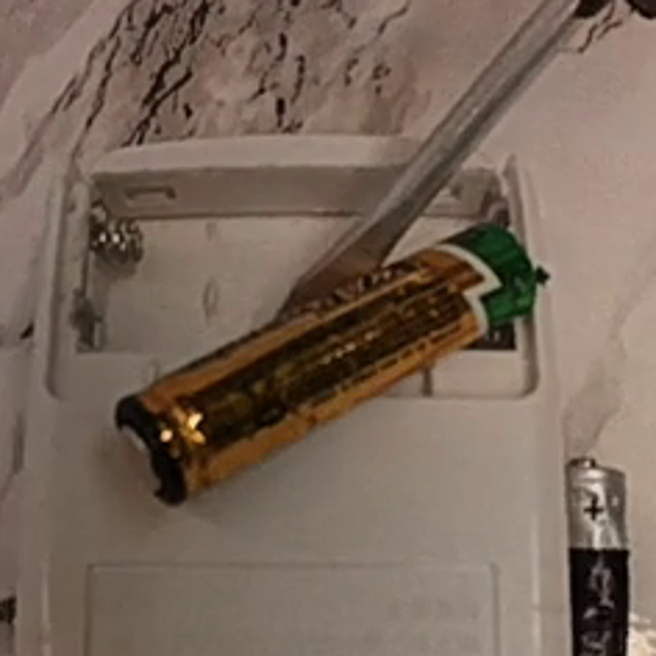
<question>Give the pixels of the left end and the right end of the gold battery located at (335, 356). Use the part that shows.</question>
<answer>(141, 468) and (531, 250)</answer>
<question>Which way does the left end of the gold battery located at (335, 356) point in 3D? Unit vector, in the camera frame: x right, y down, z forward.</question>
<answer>x=-0.80, y=0.44, z=-0.40</answer>
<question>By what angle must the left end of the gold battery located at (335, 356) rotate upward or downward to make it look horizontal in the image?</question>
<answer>turn it 29 deg up</answer>
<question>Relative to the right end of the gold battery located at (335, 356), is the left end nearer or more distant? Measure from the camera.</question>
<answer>nearer</answer>
